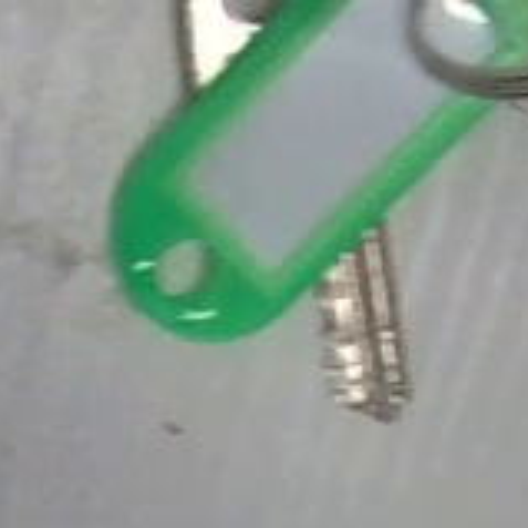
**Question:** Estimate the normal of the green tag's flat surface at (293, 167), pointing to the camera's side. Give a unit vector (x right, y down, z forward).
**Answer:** (0.36, 0.25, -0.90)

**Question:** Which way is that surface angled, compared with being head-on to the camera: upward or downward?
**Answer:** Down

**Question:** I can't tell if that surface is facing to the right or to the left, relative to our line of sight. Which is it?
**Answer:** Right

